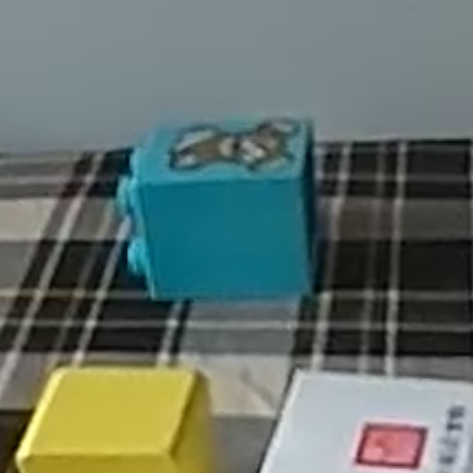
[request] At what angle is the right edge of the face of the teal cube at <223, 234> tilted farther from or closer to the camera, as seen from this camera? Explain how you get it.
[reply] Normal (right, down, forward): (-0.14, 0.42, -0.90)
Result: Closer by 9 deg.
